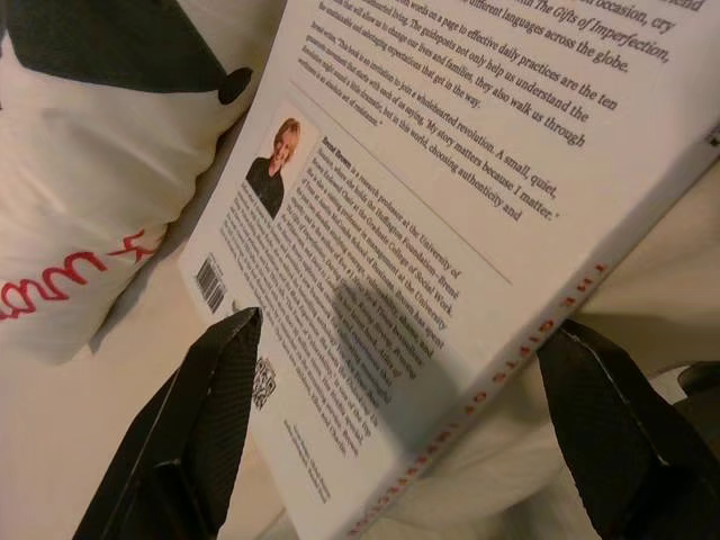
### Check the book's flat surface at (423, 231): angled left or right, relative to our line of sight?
left

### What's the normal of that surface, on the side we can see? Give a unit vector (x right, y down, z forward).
[-0.74, -0.06, -0.66]

